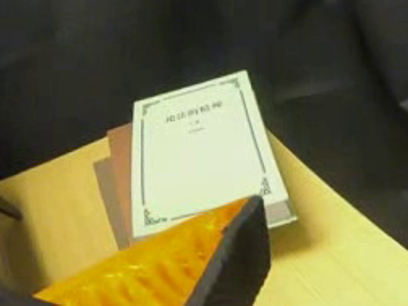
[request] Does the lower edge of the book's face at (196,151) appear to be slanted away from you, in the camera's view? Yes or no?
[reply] No.
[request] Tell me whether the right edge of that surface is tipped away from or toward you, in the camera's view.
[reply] Toward.
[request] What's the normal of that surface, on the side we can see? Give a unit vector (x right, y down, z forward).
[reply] [-0.41, -0.64, -0.65]
